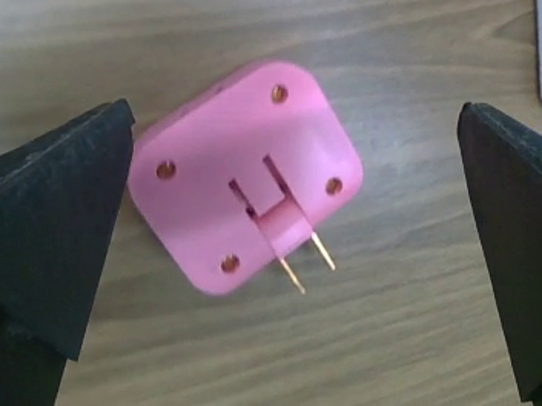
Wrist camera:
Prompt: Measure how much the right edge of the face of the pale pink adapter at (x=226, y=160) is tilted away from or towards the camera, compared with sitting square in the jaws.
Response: 21° away

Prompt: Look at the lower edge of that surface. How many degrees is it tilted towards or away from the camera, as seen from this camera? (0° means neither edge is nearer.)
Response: 14° away

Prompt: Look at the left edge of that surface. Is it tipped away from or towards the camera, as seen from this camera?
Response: towards

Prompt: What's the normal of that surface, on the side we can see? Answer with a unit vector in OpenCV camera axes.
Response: x=0.29, y=0.29, z=-0.91

